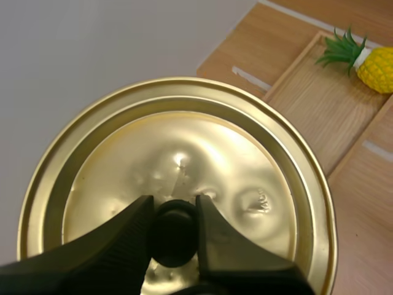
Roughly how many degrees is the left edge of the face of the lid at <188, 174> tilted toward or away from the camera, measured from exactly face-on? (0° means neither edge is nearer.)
Away by 5°
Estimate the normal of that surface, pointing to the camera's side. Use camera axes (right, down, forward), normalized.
[-0.05, -0.12, -0.99]
